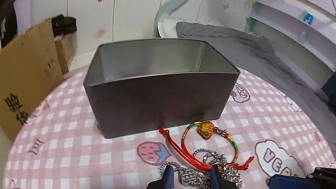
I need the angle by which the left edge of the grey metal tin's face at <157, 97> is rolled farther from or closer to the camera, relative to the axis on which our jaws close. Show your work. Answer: Normal (right, down, forward): (0.25, 0.63, -0.74)
Line between the fingertips: (0.99, -0.01, -0.15)
Result: 21° closer to the camera
